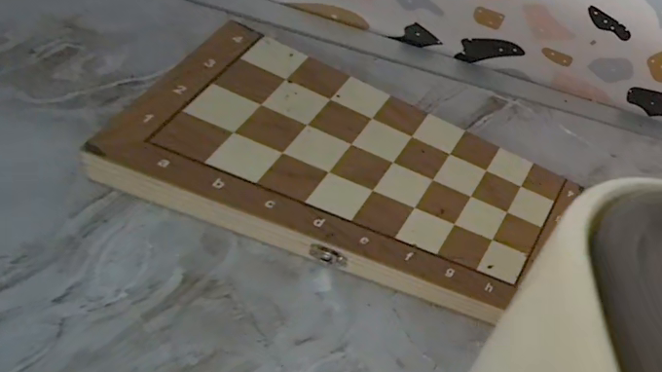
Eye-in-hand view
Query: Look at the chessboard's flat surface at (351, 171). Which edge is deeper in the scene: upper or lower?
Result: Upper
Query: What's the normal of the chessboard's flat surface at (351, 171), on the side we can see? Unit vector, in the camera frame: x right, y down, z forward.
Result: (0.08, -0.53, -0.85)
